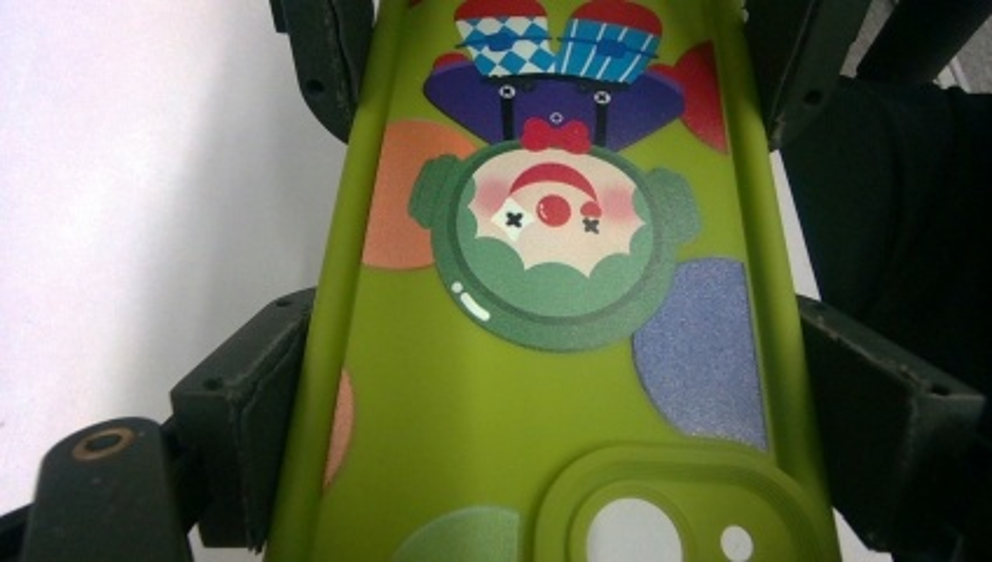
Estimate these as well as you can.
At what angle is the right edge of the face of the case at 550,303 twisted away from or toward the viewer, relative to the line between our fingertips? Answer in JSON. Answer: {"direction": "toward", "degrees": 1}
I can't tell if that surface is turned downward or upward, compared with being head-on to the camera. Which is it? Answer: Up
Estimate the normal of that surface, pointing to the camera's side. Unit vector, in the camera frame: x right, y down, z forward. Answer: [-0.01, -0.37, -0.93]
